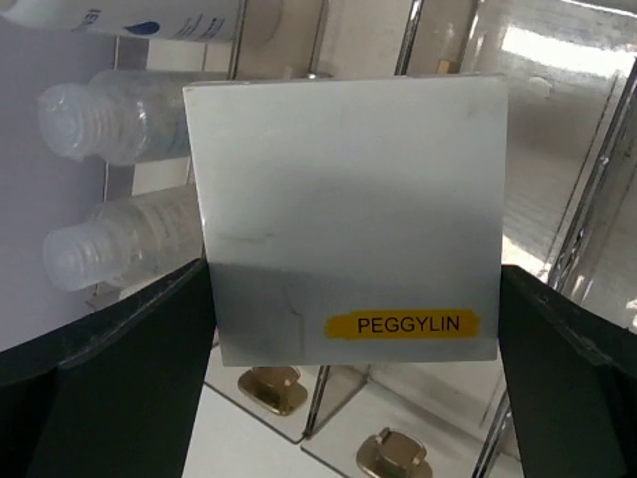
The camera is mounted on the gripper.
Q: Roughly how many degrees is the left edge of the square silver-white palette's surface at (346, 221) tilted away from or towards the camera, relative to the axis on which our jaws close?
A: away by 2 degrees
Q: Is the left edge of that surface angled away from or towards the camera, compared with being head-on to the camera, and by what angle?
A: away by 6 degrees
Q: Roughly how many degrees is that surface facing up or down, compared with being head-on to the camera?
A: down by 19 degrees
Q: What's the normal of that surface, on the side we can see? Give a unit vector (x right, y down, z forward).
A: x=-0.14, y=0.35, z=-0.93
